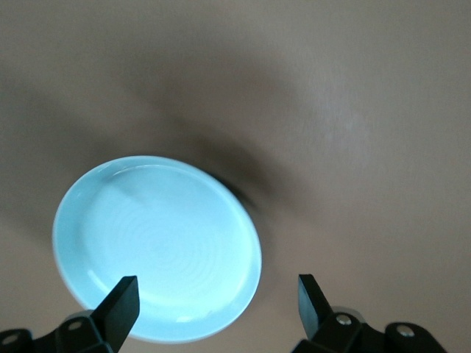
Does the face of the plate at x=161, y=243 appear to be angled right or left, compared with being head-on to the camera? Left.
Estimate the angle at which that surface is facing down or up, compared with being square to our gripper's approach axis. 9° down.
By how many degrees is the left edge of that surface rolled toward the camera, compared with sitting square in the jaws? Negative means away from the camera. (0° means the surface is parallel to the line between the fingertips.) -7
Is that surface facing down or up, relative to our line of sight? Down.
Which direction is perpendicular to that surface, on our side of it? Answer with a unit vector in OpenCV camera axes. [-0.11, 0.27, -0.96]
